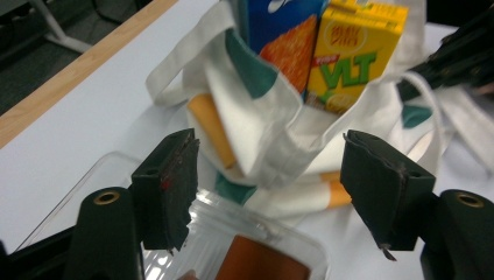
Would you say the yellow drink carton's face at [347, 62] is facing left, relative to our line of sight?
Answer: yes
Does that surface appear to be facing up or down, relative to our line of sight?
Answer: down
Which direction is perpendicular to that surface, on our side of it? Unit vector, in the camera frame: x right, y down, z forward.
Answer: x=-0.45, y=0.72, z=-0.53
